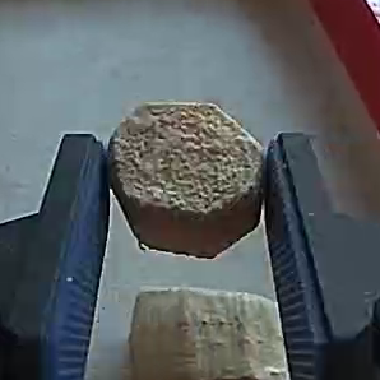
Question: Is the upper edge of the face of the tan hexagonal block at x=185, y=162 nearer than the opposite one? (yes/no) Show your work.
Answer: Normal (right, down, forward): x=0.05, y=-0.50, z=-0.87
Result: no

